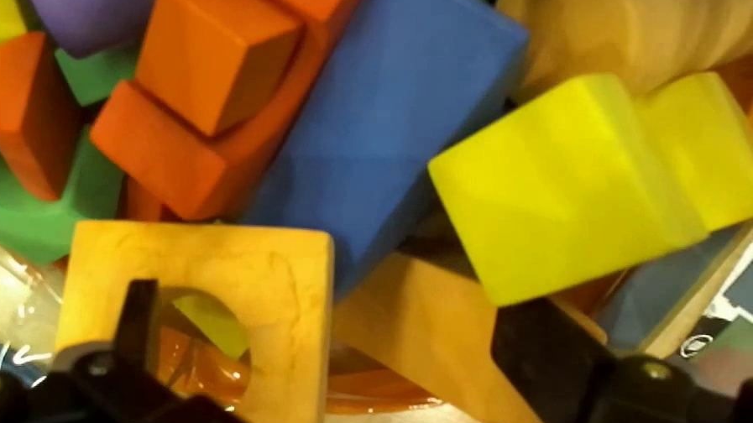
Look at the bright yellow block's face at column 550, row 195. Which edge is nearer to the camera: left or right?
right
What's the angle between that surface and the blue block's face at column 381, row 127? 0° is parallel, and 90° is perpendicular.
11 degrees
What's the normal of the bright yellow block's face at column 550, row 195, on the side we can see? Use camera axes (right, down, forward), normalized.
x=-0.55, y=0.19, z=-0.82
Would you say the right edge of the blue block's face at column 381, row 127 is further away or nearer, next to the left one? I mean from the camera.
nearer
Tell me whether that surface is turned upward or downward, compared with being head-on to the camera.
down
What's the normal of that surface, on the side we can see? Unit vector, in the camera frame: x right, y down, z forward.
x=-0.45, y=0.35, z=-0.82
